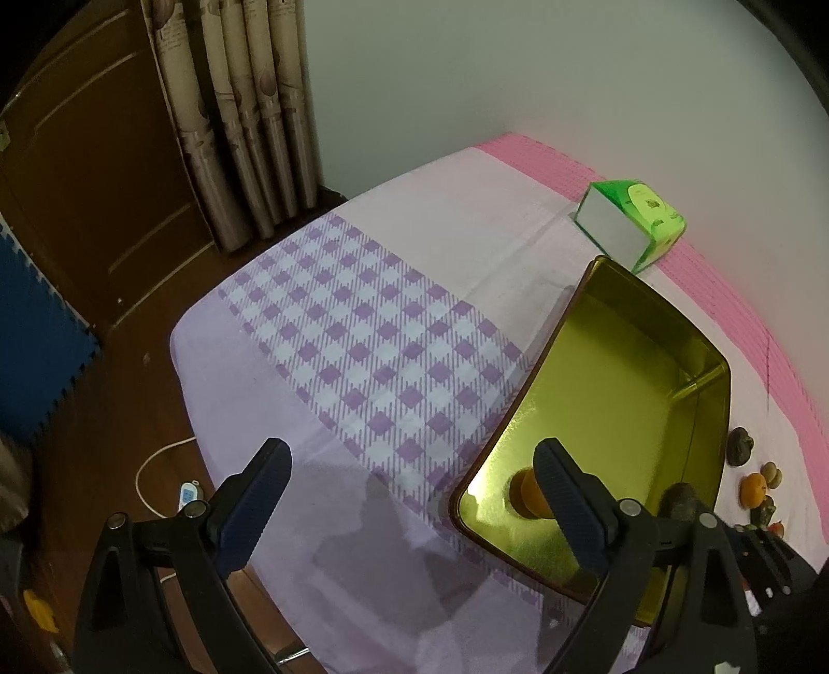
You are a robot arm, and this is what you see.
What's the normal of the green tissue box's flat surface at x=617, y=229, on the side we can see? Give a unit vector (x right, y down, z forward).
[-0.86, 0.39, -0.33]
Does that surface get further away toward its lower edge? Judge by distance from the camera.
Yes.
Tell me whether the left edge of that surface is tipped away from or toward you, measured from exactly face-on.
Away.
